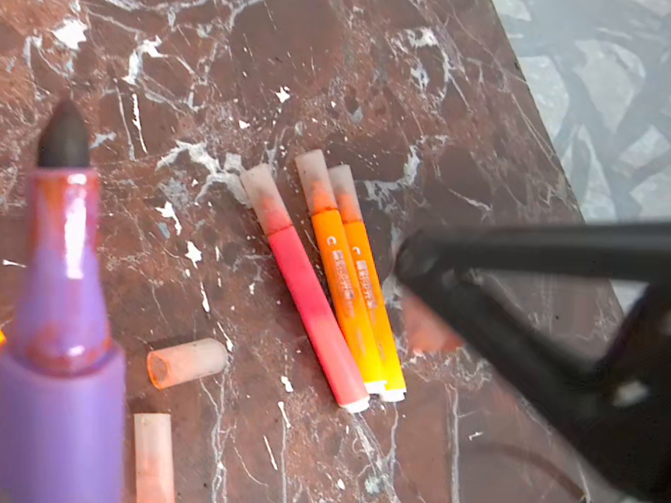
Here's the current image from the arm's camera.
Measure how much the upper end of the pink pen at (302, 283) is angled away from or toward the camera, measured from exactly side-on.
toward the camera by 8 degrees
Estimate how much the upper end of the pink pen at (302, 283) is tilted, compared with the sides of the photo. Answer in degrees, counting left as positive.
24
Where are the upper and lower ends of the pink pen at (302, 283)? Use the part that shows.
(252, 168) and (359, 411)
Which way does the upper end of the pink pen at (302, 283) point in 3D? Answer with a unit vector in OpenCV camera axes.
x=-0.39, y=-0.92, z=-0.10
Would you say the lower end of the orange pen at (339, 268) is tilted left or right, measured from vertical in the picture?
right
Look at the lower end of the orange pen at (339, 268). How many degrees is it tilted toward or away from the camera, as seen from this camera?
toward the camera by 7 degrees
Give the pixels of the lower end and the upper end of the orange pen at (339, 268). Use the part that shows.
(375, 394) and (306, 152)
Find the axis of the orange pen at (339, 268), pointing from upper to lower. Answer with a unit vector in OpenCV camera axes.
x=0.25, y=0.96, z=-0.15
